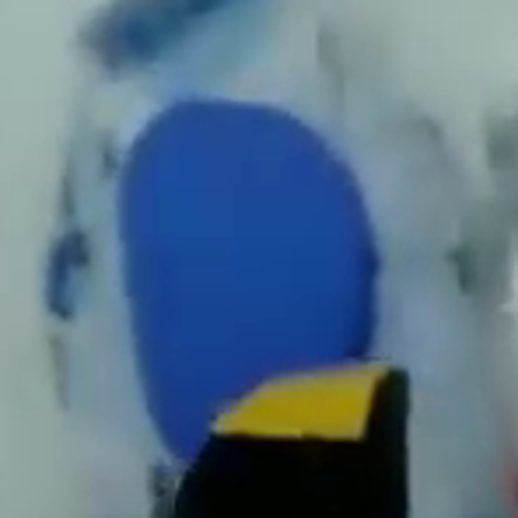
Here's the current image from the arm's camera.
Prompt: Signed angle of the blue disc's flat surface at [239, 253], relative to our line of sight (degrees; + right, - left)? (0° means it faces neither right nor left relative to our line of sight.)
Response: -31

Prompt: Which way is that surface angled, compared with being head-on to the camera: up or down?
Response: Up

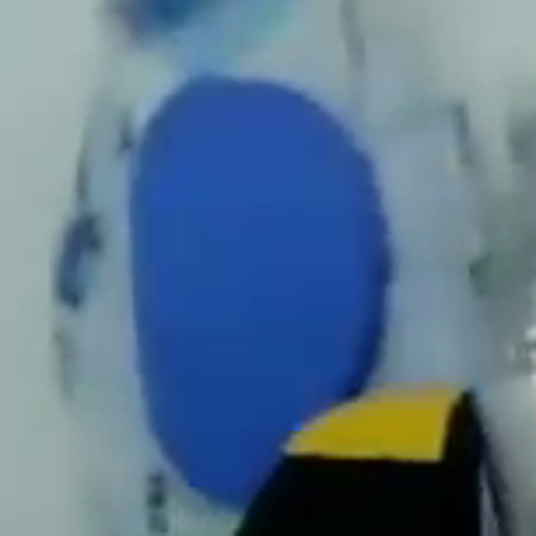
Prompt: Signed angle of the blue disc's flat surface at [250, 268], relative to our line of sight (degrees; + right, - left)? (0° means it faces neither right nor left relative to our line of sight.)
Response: -36

